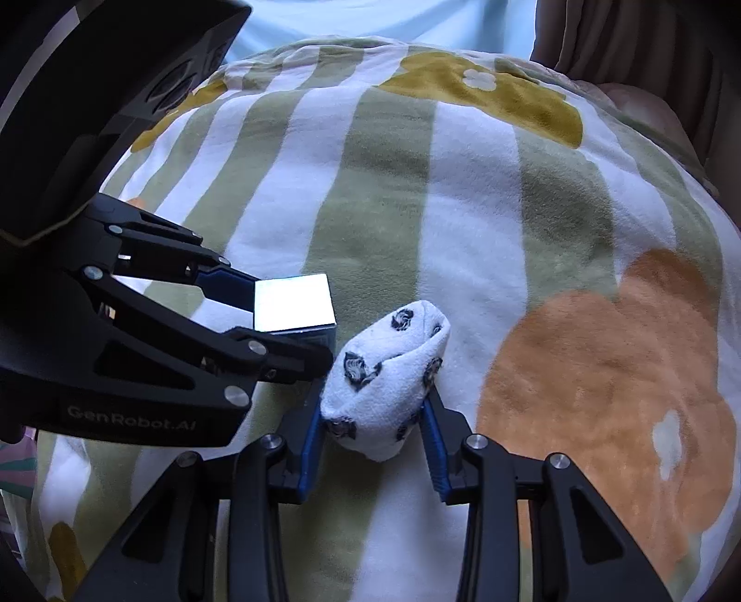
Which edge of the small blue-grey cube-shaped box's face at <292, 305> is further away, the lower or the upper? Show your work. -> Normal (right, down, forward): [0.08, -0.61, -0.79]
Result: Upper.
